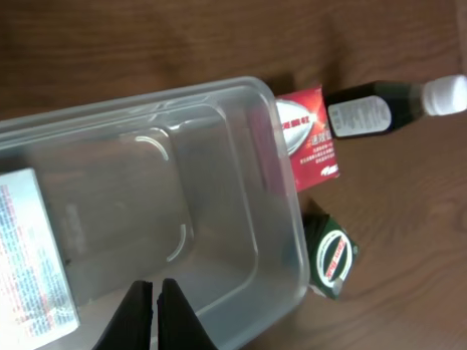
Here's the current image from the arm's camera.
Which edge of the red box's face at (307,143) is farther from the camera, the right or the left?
the right edge
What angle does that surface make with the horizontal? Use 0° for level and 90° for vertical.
2 deg
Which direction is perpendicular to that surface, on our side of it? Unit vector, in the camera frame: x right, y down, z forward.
(0.67, 0.00, -0.74)
